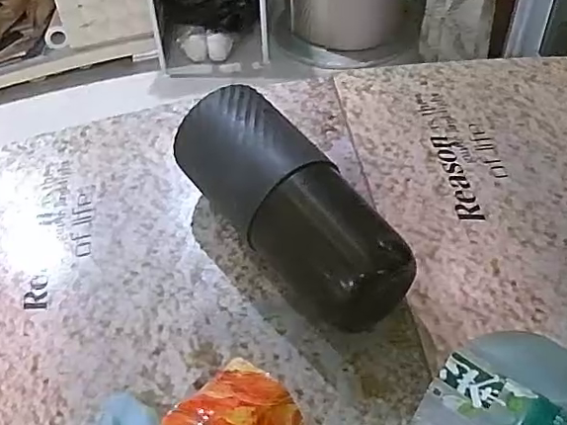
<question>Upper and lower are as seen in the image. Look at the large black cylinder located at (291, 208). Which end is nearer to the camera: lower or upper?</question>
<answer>Lower.</answer>
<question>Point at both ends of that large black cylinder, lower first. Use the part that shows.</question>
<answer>(388, 312) and (195, 105)</answer>
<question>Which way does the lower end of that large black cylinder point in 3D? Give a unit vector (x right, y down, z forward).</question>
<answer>(0.61, 0.66, -0.44)</answer>
